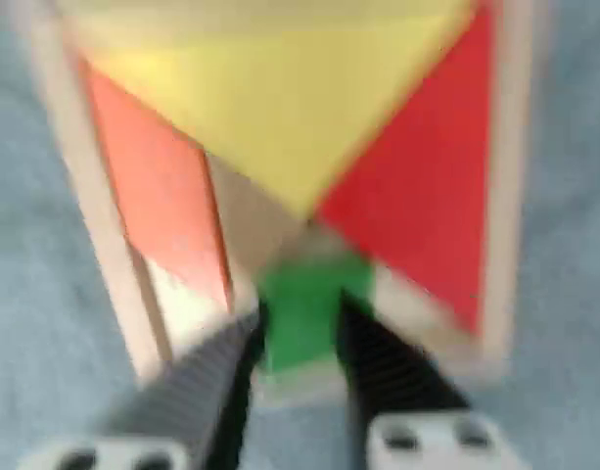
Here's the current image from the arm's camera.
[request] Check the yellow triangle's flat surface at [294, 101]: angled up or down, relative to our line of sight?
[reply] Down.
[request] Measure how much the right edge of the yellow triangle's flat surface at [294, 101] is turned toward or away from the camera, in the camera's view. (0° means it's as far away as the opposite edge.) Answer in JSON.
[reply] {"direction": "toward", "degrees": 2}
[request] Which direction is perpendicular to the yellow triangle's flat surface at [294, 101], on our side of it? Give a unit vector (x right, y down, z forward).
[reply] [-0.01, 0.45, -0.89]
